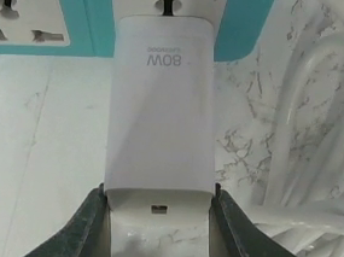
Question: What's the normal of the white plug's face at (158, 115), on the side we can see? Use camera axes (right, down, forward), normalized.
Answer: x=-0.01, y=-0.27, z=-0.96

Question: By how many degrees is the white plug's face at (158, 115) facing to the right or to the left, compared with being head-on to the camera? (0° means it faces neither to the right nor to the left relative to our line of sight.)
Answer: left by 2°

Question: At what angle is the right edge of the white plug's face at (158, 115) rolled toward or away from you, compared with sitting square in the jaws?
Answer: toward by 1°

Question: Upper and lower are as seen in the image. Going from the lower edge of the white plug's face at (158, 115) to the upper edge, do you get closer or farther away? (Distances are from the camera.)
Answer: farther away

